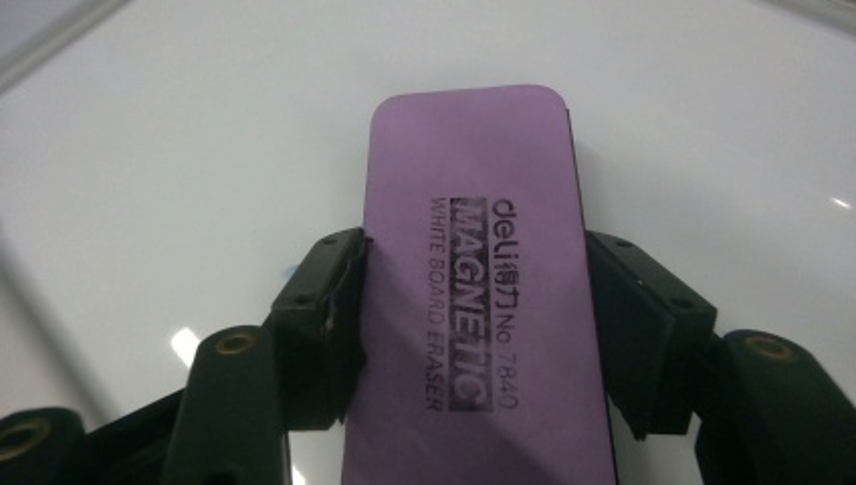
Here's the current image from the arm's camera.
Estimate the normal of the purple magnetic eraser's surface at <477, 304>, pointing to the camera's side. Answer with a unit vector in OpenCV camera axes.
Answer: (-0.12, -0.34, -0.93)
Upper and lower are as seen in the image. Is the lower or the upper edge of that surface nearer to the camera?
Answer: the lower edge
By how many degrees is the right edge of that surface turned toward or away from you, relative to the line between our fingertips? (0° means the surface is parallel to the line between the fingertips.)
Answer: 8° toward me
